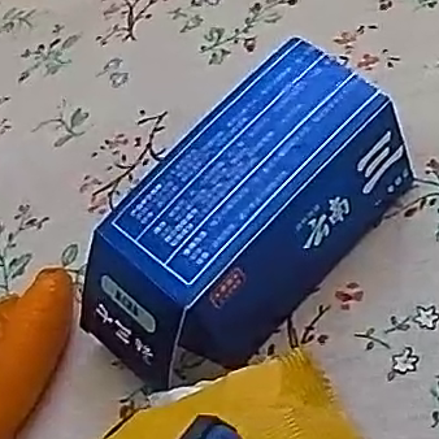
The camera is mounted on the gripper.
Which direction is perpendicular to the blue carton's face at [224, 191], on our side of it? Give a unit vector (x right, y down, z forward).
x=-0.33, y=-0.57, z=-0.76
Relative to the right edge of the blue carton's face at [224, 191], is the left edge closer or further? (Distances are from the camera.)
further
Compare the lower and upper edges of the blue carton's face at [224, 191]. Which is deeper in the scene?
upper
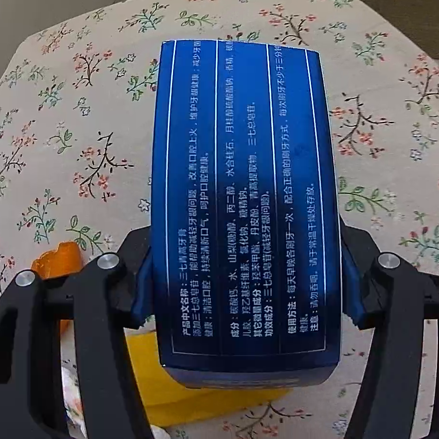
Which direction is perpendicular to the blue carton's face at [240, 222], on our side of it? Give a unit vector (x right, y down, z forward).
x=-0.05, y=-0.03, z=-1.00
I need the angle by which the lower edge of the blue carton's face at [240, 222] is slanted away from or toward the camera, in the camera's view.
toward by 1°
